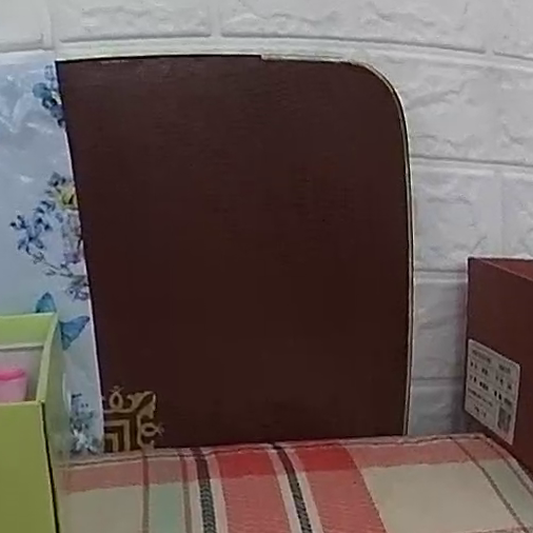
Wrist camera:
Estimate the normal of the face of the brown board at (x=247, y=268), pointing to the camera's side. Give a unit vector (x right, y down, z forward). (0.22, 0.13, -0.97)
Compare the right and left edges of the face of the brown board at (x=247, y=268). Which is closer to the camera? the left edge
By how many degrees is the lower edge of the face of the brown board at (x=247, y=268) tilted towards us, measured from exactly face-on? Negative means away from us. -7
